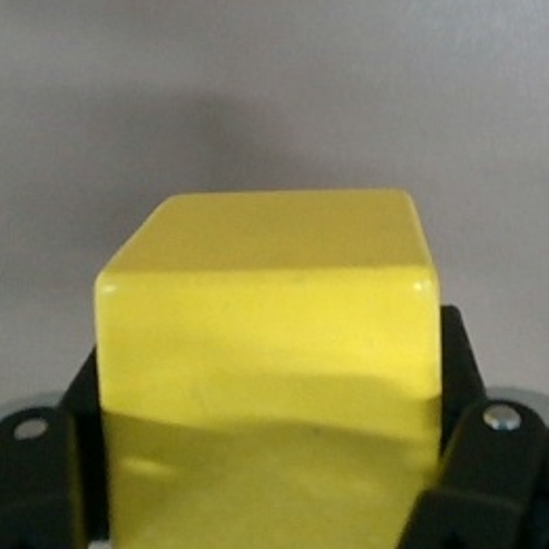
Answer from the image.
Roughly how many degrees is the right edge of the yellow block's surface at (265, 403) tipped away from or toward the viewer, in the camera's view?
5° toward the viewer
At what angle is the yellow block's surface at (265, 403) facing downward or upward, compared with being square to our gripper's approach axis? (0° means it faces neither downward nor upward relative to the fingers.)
4° upward
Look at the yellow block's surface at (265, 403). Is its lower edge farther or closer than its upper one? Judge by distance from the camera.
Farther
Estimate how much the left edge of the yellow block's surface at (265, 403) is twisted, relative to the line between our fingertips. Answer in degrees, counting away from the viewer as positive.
0
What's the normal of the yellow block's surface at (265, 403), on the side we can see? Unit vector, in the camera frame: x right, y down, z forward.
x=-0.08, y=0.31, z=-0.95
